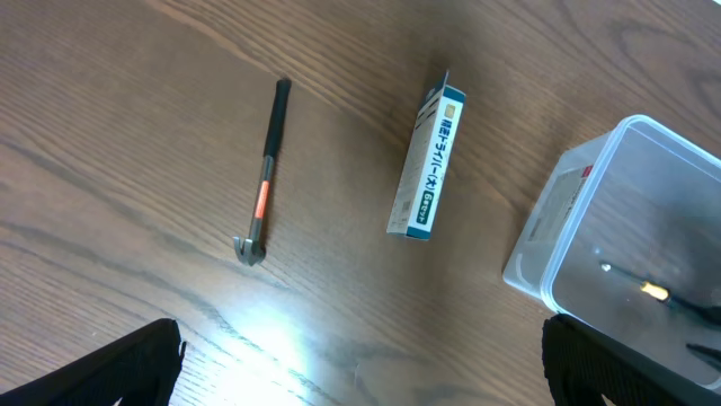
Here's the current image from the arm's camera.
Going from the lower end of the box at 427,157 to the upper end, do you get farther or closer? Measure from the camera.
farther

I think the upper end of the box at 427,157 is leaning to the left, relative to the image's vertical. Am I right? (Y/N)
N

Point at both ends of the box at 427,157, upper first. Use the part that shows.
450,72 and 405,237

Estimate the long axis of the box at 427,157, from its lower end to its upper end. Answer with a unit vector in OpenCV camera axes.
(0.28, -0.96, 0.08)

